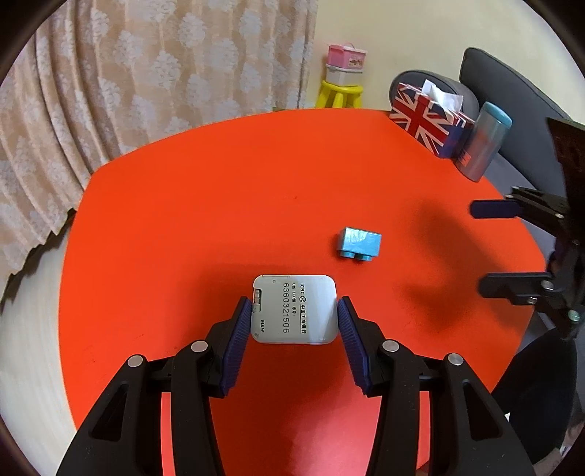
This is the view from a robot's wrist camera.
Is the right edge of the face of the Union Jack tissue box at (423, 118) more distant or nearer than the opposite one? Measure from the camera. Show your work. Normal (right, down, forward): [-0.93, 0.27, -0.25]
Result: nearer
